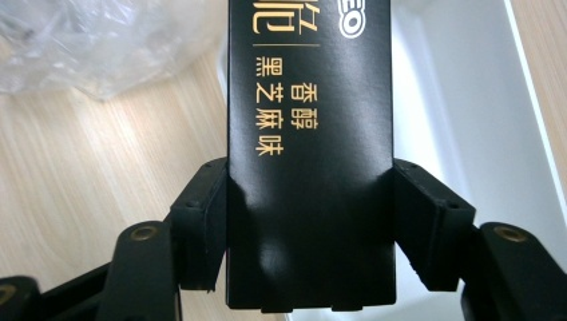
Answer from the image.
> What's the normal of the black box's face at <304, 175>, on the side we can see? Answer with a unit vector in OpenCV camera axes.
(0.06, -0.04, -1.00)
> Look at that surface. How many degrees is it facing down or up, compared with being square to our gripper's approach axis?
up by 20°
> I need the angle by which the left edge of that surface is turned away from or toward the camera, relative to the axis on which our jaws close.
toward by 3°
